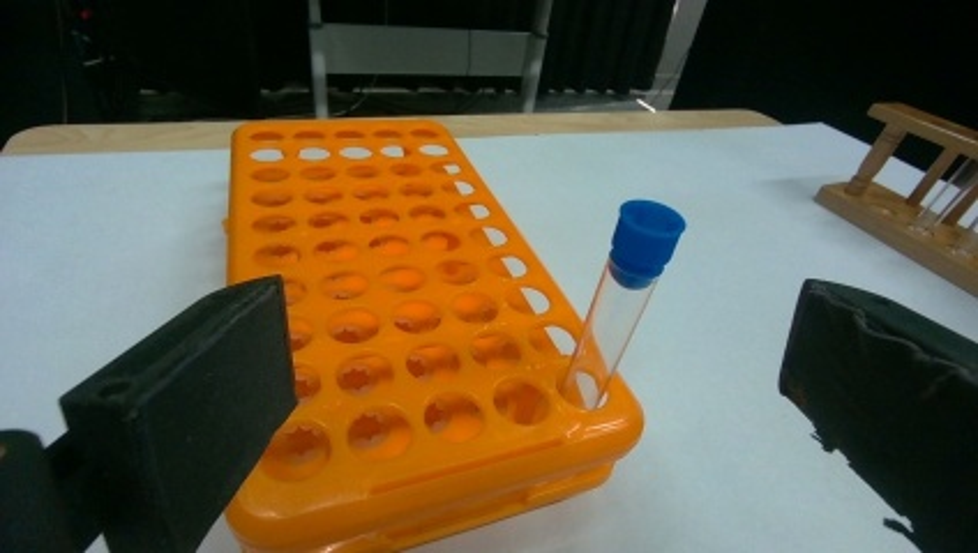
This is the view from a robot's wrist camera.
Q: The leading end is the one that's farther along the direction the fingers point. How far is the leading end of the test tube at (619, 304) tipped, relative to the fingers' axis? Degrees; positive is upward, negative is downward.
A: -67
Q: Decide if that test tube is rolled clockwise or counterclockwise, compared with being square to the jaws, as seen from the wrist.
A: clockwise
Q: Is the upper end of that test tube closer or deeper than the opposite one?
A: closer
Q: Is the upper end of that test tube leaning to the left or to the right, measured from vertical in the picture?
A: to the right
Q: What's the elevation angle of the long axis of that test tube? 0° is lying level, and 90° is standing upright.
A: 88 degrees
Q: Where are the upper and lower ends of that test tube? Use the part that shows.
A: (661, 204) and (577, 403)
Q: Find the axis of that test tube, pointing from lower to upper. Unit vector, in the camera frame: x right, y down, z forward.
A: (0.13, -0.75, -0.65)
